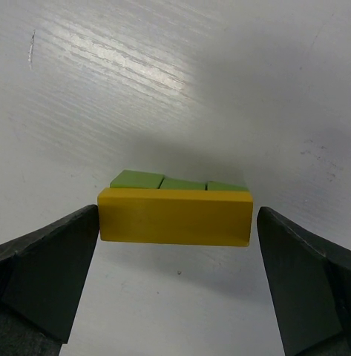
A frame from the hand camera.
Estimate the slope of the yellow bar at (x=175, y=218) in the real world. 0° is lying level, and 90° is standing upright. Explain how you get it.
Ends: left (x=97, y=217); right (x=253, y=218)
Axis, right to left (right, down, forward): [-1.00, 0.00, 0.06]
Up: [-0.12, 0.30, -0.95]
Result: 3 deg.
